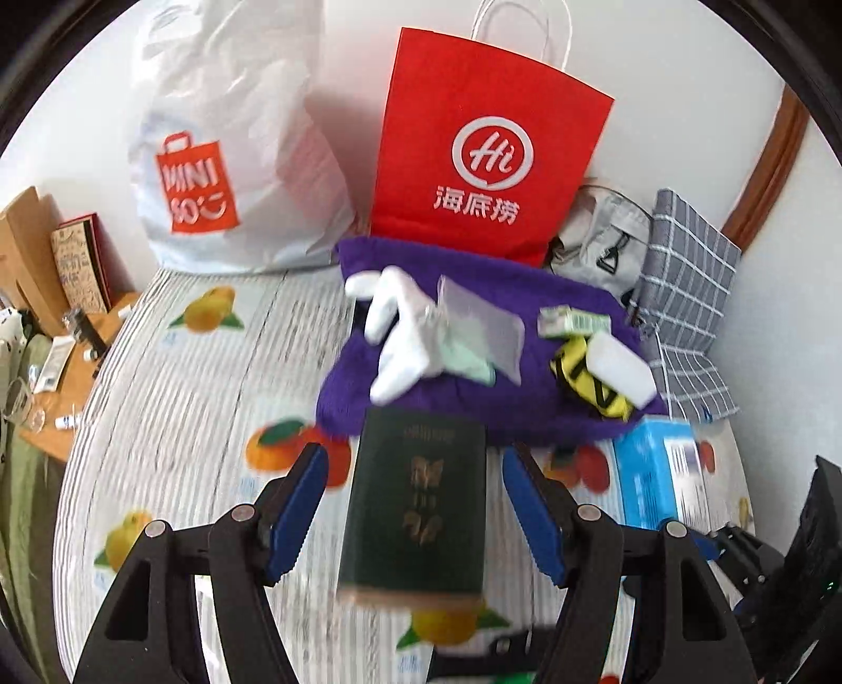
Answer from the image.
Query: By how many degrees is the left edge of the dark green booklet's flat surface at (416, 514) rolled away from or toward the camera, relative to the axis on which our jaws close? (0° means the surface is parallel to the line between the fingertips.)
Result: 10° toward the camera
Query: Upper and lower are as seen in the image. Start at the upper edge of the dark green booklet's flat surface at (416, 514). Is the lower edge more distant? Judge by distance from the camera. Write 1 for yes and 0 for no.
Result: 0
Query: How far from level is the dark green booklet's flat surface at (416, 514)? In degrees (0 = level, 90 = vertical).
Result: 1°
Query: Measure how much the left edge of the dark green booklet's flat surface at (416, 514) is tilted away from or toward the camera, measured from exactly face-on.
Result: 10° toward the camera
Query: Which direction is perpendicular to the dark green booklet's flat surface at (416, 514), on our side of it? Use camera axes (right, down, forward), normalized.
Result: [0.19, -0.62, -0.76]
